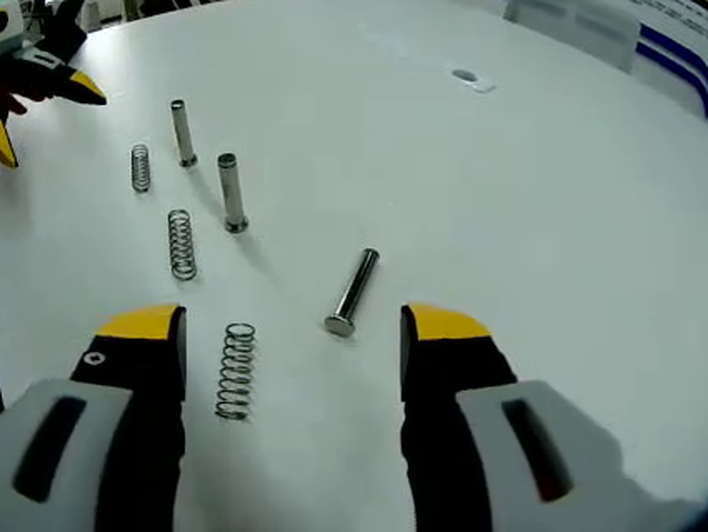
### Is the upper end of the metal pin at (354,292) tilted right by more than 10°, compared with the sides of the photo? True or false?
True.

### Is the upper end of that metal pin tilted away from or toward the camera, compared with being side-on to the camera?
Away.

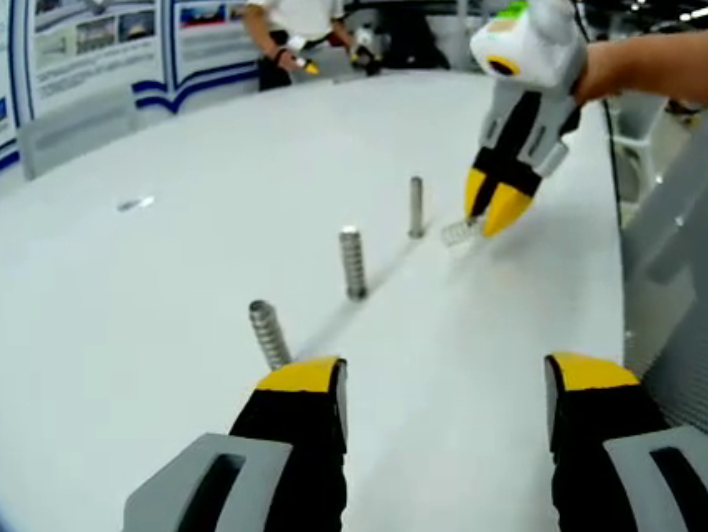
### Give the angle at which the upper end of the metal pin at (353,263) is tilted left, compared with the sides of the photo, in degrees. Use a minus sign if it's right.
7

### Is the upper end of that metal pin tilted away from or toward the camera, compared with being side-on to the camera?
Toward.

